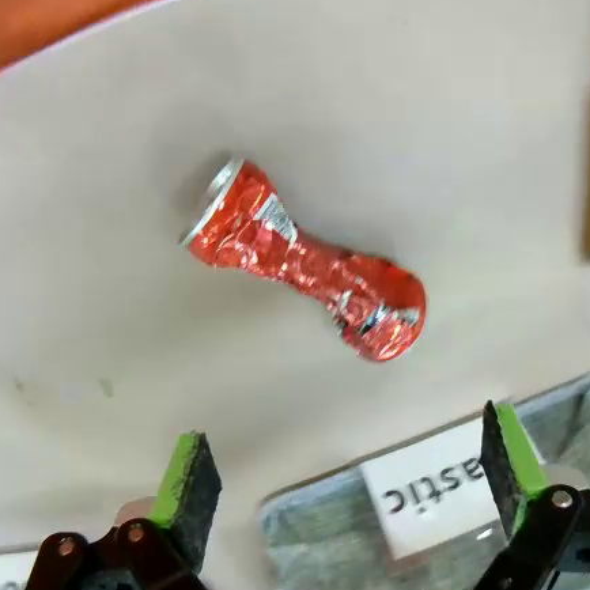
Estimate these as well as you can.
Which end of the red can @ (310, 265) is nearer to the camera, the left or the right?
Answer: Left
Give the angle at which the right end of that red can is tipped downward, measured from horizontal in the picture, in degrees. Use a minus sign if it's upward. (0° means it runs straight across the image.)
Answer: 32
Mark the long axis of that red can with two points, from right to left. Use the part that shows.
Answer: (421, 333) and (199, 198)
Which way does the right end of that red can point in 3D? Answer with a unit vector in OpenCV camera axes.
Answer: (0.82, 0.48, 0.30)
